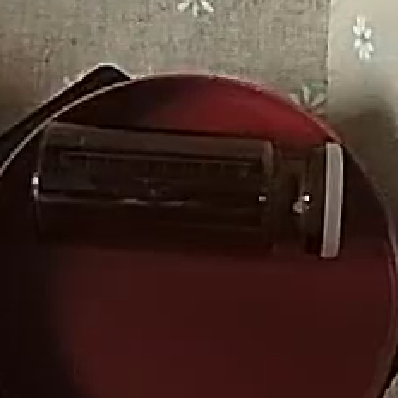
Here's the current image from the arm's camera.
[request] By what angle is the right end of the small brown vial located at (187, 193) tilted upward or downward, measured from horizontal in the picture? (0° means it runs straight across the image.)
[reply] Down by 4 degrees
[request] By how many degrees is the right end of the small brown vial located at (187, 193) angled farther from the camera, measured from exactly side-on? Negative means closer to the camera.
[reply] -6
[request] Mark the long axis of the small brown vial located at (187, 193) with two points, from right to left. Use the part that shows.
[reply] (343, 201) and (31, 182)
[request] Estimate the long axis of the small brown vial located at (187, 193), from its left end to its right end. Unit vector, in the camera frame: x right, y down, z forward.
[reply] (0.99, 0.06, -0.09)
